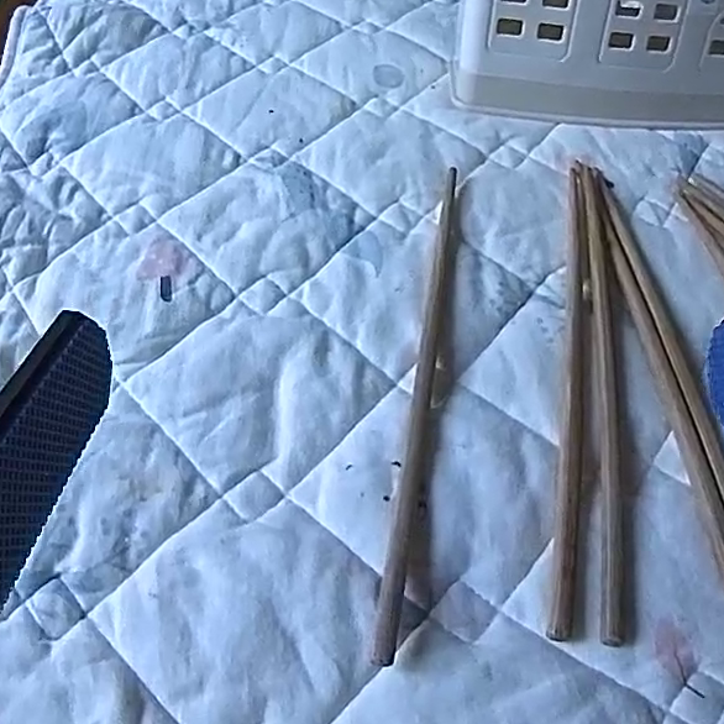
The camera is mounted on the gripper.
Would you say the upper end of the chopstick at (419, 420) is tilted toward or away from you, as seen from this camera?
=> away
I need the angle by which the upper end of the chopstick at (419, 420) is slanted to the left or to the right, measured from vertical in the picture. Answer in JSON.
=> {"direction": "right", "degrees": 9}
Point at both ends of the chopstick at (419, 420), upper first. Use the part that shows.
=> (455, 168) and (379, 666)
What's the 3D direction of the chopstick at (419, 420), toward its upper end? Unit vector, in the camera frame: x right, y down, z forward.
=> [0.17, -0.77, 0.62]
